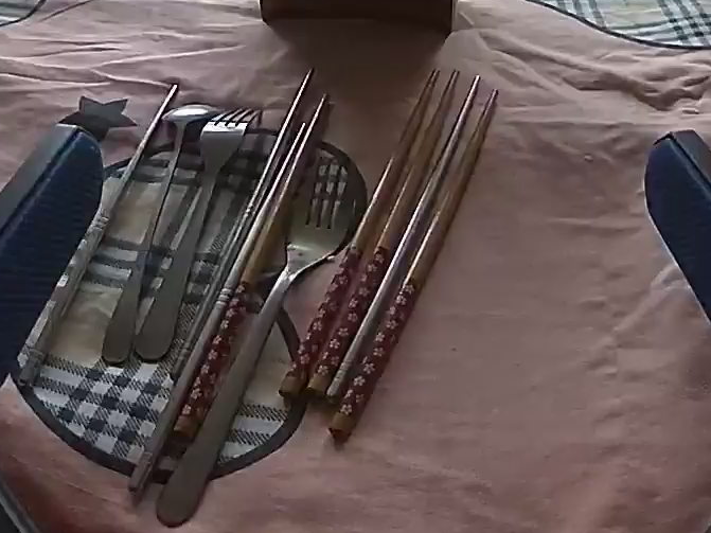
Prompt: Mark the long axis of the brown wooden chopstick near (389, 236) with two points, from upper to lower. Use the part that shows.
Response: (458, 72) and (314, 394)

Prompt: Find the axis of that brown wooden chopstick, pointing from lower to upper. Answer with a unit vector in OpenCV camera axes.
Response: x=0.34, y=-0.73, z=0.59

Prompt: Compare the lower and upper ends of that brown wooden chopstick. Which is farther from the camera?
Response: upper

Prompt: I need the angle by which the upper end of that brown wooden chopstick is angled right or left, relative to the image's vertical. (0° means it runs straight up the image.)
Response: right by 24 degrees

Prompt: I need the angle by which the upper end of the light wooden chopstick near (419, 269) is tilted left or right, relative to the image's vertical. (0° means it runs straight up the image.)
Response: right by 25 degrees

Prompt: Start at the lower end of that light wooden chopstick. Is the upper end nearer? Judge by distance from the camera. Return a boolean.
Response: false

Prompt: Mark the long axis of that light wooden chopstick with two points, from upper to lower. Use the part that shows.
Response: (496, 91) and (333, 439)

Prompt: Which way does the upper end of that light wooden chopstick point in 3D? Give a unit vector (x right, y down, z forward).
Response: x=0.39, y=-0.71, z=0.58

